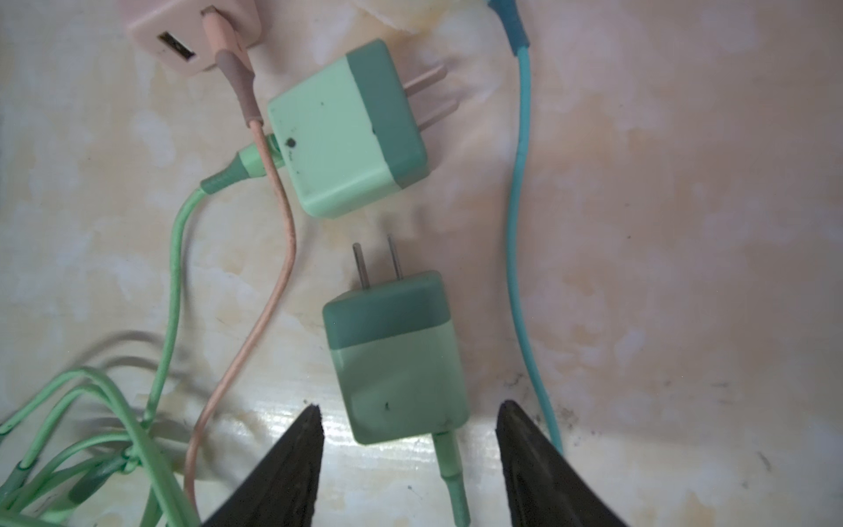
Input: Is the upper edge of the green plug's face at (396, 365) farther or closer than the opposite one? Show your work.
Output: Normal (right, down, forward): (-0.06, 0.08, -1.00)
Result: closer
